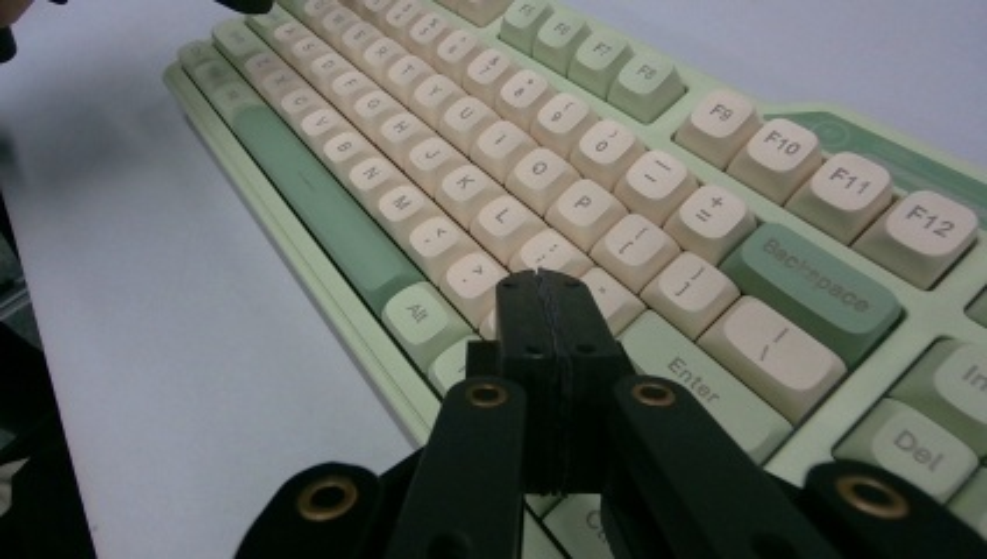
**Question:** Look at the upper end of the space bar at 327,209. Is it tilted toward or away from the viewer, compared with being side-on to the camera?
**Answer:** Away

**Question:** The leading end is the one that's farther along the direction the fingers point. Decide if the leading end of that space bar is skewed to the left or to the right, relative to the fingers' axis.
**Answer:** Left

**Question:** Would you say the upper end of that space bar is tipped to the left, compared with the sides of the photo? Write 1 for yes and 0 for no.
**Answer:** 1

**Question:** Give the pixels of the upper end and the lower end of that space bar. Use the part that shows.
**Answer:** 244,109 and 400,297

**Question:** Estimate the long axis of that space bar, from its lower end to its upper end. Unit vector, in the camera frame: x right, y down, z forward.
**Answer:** (-0.62, -0.61, 0.50)

